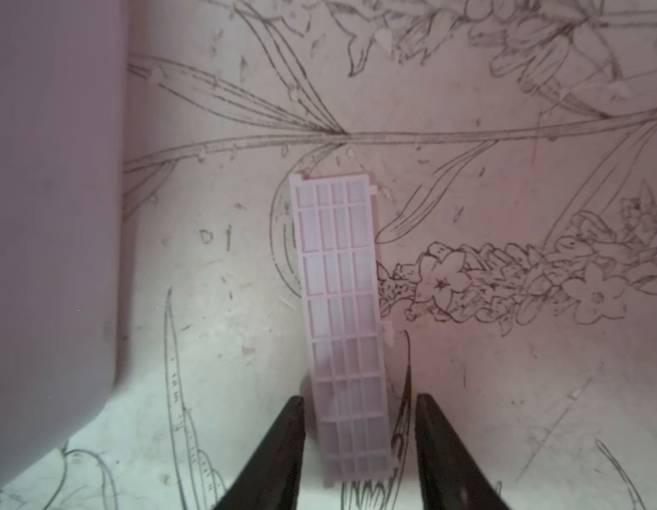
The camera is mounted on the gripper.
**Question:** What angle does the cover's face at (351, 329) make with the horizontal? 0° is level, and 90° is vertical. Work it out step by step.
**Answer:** Normal (right, down, forward): (-0.10, 0.13, -0.99)
Up: (-0.10, 0.13, -0.99)
Result: 0°

